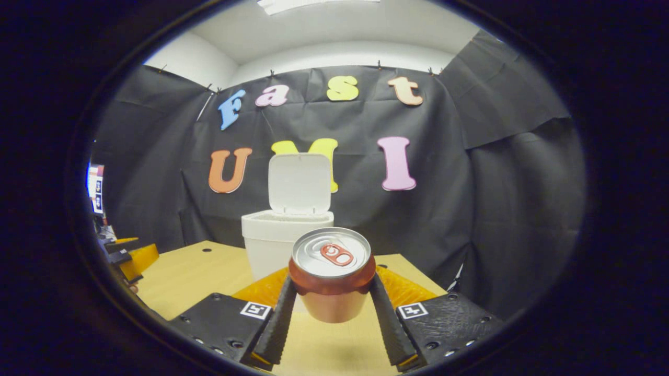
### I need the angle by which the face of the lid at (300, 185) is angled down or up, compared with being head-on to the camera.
0 degrees

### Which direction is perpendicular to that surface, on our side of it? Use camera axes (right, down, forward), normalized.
[-0.01, 0.01, -1.00]

